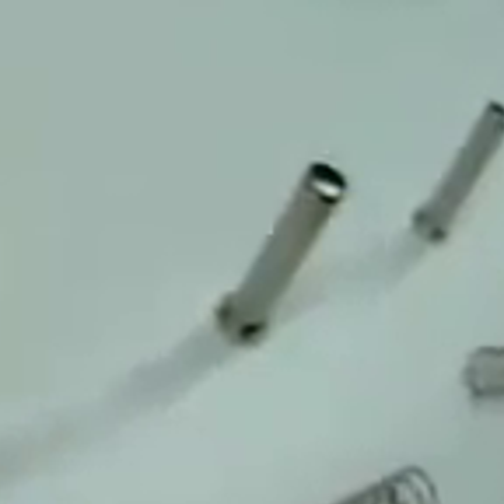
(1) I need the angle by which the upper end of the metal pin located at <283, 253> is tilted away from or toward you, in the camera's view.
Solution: Toward me by 39°.
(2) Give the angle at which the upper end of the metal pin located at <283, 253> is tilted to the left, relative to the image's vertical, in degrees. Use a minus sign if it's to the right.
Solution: -32
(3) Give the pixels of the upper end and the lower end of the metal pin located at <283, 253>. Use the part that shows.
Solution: <333, 167> and <229, 336>
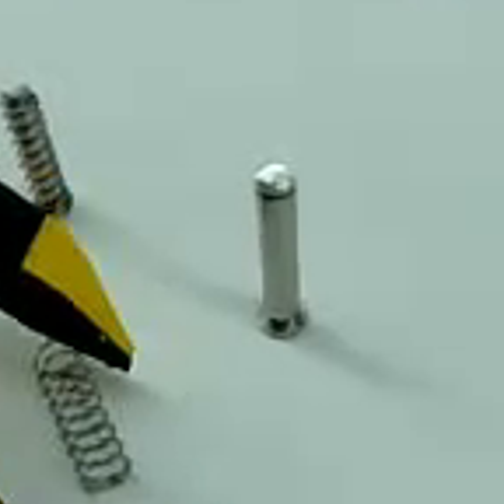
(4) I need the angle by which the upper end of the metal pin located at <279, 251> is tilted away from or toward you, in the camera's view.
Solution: Toward me by 44°.
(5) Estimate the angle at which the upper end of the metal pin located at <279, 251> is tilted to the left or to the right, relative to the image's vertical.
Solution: To the left by 3°.
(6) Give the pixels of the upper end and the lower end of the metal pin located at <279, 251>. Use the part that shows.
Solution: <273, 165> and <283, 337>
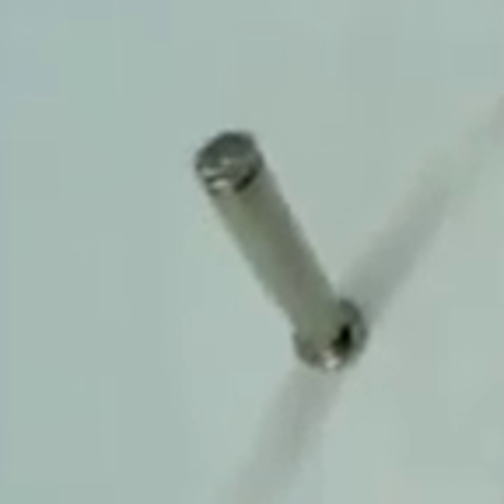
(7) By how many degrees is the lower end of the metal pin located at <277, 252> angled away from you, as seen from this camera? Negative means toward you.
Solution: 48
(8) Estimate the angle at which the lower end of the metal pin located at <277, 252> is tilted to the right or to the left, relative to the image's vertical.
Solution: To the right by 30°.
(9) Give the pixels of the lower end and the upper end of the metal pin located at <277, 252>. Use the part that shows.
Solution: <346, 363> and <215, 136>
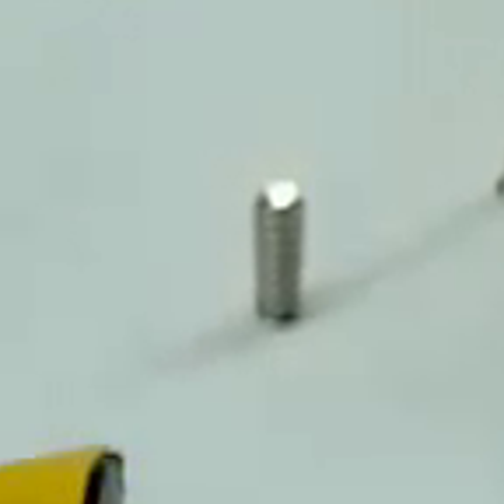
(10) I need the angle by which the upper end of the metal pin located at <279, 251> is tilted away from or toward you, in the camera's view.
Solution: Toward me by 46°.
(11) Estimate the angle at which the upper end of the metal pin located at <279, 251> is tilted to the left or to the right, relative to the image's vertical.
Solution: To the right by 2°.
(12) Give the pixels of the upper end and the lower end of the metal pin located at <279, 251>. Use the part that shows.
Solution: <281, 183> and <277, 320>
